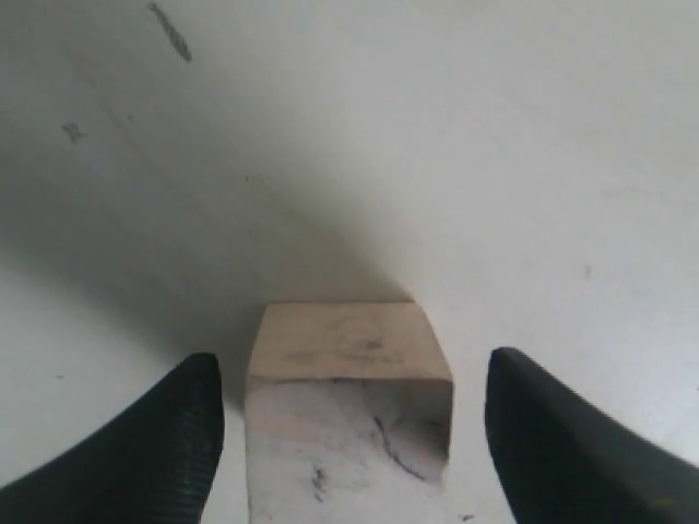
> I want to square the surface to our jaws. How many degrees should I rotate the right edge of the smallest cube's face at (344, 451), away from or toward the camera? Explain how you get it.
Normal (right, down, forward): (0.04, 0.30, -0.95)
Line between the fingertips: (1.00, 0.02, 0.02)
Result: turn it 1° toward the camera
